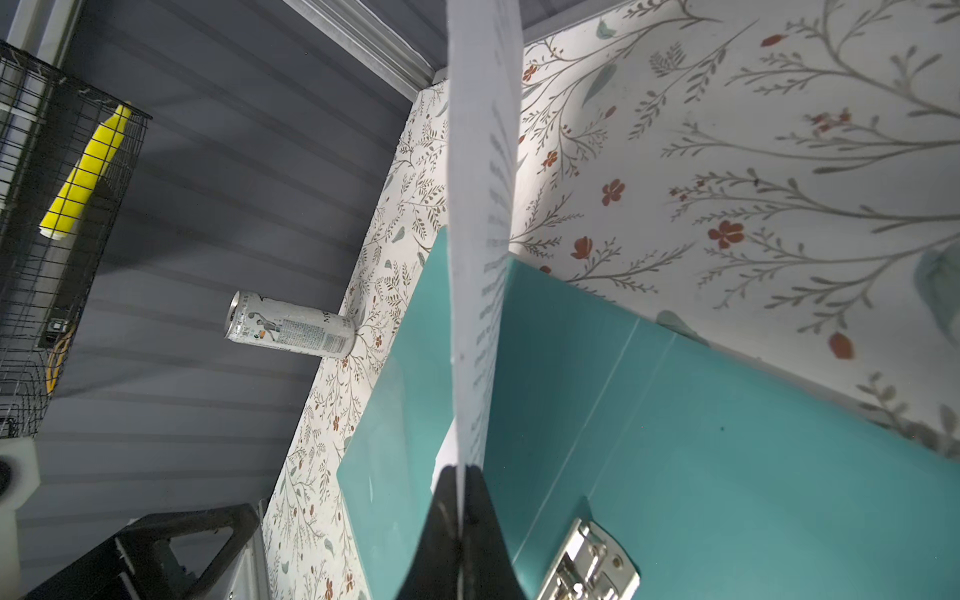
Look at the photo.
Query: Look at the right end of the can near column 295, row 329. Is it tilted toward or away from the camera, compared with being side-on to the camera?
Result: Away from the camera.
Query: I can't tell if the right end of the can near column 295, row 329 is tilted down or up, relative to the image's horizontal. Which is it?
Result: Down.
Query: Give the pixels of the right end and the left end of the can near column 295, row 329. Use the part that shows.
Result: column 354, row 341 and column 227, row 314
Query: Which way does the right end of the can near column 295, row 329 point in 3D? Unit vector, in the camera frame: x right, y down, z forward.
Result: x=0.70, y=0.26, z=0.66
